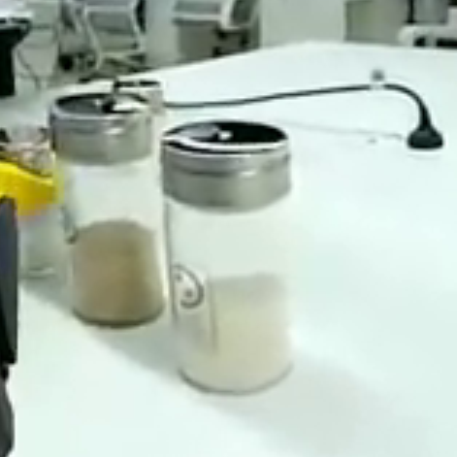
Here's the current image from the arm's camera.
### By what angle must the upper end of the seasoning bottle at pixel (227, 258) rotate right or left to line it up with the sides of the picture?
Turn it 3° right.

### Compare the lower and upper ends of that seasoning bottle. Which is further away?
Lower.

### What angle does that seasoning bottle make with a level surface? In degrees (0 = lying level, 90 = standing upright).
90°.

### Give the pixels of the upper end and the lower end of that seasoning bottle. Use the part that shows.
(221, 123) and (236, 391)

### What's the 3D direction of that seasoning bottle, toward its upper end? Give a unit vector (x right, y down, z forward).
(-0.04, -0.90, -0.43)

